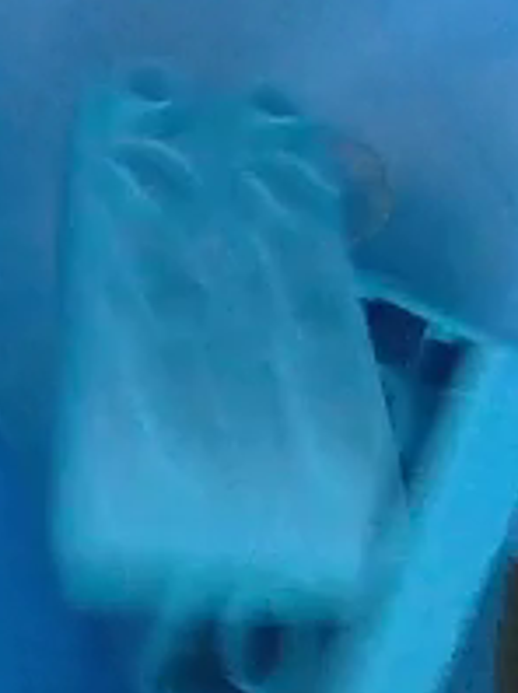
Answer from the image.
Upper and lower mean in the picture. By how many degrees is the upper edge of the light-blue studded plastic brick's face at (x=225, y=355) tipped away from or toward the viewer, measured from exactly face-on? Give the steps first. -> Normal (right, down, forward): (0.26, -0.19, -0.95)
Result: away by 11 degrees
